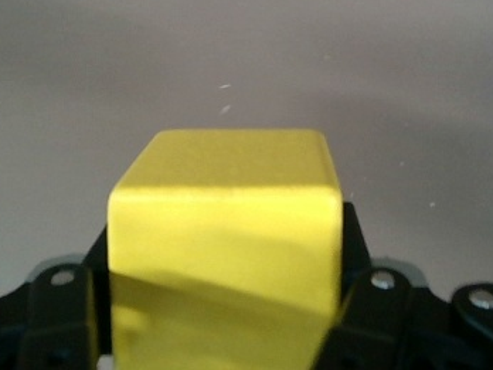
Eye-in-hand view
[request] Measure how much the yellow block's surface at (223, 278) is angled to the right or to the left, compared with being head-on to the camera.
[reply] to the left by 5°
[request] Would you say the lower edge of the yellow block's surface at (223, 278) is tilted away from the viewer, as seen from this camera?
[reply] yes
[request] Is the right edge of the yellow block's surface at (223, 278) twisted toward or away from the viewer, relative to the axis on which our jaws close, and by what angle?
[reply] away from the viewer by 1°
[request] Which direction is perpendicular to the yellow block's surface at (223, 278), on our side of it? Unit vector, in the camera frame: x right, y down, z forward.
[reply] [-0.03, 0.35, -0.94]
